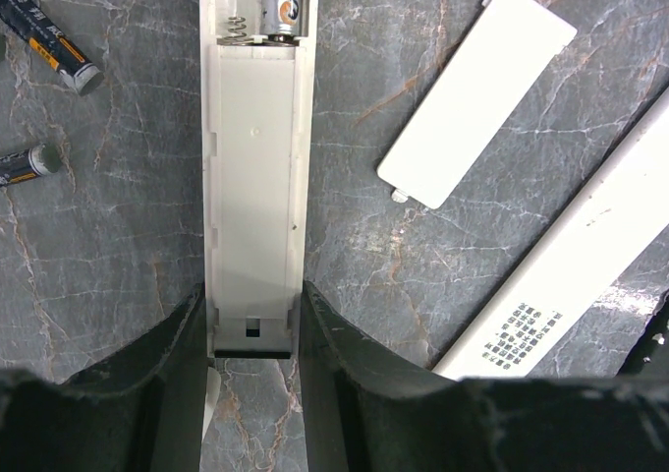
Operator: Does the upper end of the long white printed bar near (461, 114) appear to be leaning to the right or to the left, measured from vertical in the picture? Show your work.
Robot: Ends: upper (541, 4); lower (397, 202)
Result: right
